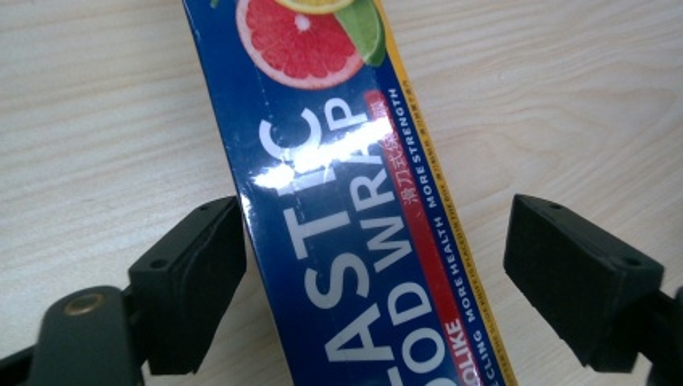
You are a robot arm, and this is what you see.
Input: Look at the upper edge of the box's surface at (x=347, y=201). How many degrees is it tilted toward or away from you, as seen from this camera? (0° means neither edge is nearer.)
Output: Away by 8°.
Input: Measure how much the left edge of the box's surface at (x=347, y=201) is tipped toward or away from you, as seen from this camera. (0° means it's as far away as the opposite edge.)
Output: Toward by 13°.
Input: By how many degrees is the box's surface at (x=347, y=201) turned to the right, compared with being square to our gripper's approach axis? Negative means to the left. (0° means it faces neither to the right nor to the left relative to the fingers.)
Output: 13
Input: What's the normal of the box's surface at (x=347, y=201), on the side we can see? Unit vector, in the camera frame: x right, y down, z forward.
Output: x=0.20, y=-0.16, z=-0.97
